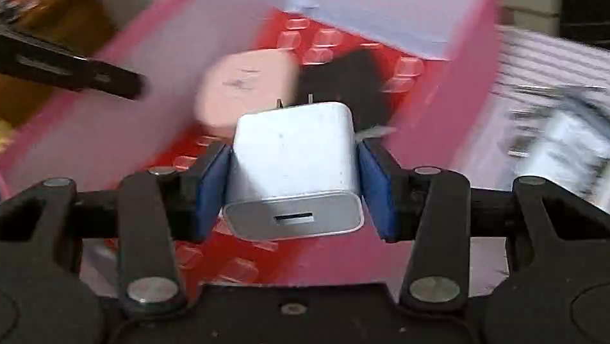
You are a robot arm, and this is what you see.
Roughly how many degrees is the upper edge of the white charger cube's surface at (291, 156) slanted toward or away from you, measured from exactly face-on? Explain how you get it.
Normal (right, down, forward): x=-0.19, y=-0.58, z=-0.80
Result: 38 deg away from me
